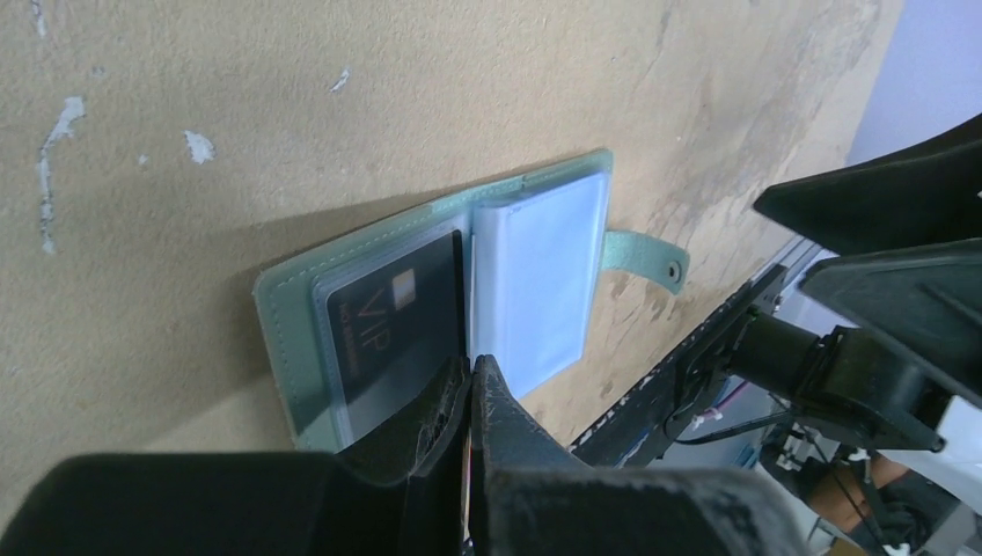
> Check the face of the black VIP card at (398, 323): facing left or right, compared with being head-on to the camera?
right
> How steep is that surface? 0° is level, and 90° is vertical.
10 degrees
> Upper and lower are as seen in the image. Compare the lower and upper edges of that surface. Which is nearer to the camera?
upper
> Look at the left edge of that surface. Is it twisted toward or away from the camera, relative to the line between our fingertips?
toward
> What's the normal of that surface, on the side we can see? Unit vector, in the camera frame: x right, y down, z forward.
(0.79, 0.27, -0.55)
